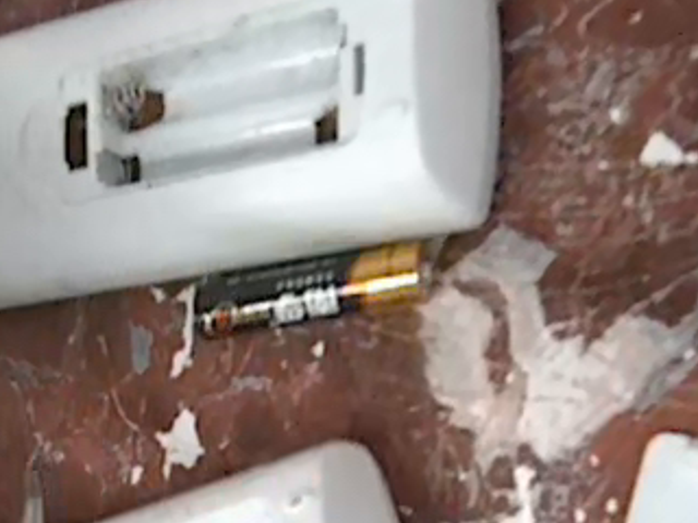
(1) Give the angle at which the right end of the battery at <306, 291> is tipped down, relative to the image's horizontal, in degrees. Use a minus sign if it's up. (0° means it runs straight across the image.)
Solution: -10
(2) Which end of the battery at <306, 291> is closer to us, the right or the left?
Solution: the right end
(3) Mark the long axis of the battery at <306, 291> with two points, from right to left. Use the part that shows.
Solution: <433, 268> and <185, 313>
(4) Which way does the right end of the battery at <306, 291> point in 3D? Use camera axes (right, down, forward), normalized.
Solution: x=0.94, y=-0.14, z=-0.31
